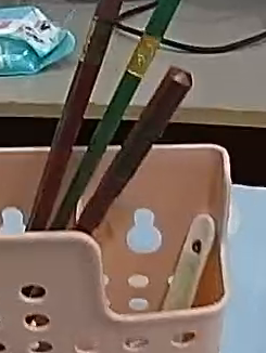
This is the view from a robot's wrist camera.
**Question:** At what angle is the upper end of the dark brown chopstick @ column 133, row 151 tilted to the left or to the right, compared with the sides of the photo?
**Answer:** 32 degrees to the right

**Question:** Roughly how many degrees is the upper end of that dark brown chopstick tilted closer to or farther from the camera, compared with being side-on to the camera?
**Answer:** 39 degrees closer to the camera

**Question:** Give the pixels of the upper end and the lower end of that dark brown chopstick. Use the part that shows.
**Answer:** column 184, row 70 and column 82, row 231

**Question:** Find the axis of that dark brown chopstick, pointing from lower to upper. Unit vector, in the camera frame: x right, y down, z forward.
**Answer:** x=0.42, y=-0.64, z=-0.64

